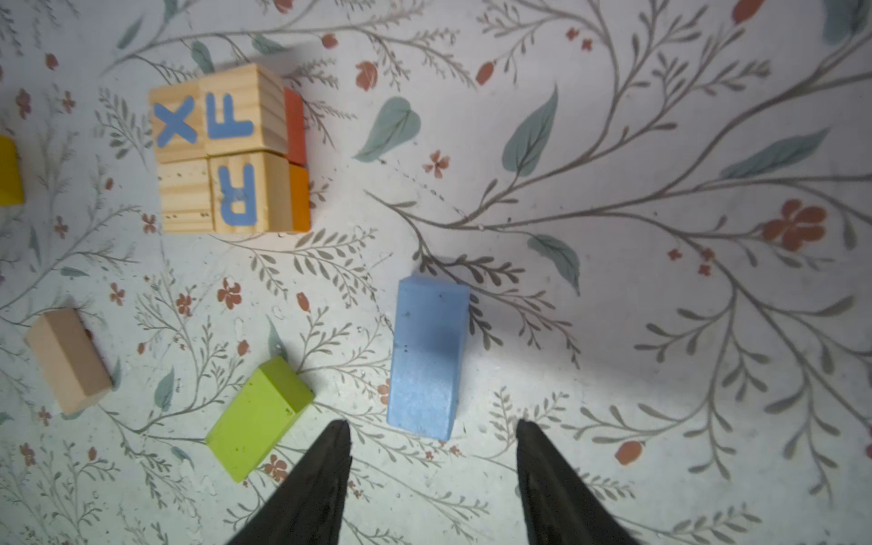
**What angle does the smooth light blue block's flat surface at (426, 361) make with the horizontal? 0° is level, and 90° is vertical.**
1°

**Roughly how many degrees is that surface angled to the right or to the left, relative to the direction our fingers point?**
18° left

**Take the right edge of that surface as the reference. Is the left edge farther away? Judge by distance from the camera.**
yep

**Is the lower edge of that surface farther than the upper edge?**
yep

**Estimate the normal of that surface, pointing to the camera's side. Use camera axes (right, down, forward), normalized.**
[-0.27, 0.13, -0.95]

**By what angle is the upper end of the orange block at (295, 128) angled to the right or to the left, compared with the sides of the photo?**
3° left

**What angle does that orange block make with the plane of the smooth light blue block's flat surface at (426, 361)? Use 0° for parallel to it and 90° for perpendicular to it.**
1°

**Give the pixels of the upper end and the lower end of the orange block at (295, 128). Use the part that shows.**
(293, 88) and (297, 165)

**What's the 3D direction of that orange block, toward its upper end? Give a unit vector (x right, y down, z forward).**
[-0.03, -0.99, -0.11]

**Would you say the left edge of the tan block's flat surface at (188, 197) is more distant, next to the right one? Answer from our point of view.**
yep

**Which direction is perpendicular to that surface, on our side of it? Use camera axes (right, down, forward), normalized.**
[-0.25, 0.12, -0.96]

